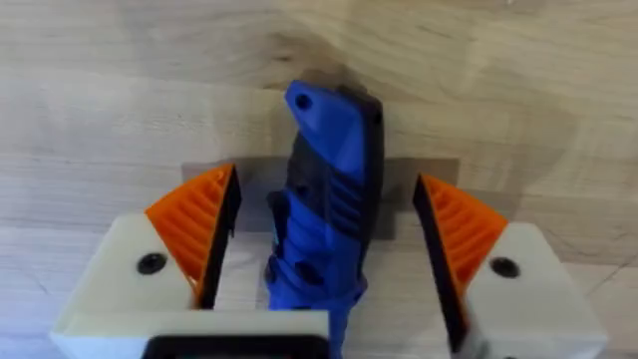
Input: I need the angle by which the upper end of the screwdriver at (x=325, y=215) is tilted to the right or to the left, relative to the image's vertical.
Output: 8° to the right.
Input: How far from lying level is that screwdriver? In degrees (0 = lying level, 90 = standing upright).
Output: 4°.
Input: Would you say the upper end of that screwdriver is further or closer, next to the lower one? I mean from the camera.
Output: Closer.
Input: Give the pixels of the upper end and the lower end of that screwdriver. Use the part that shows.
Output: (x=343, y=85) and (x=306, y=355)
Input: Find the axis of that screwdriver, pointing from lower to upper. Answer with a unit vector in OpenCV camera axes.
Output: x=0.12, y=-0.94, z=-0.31
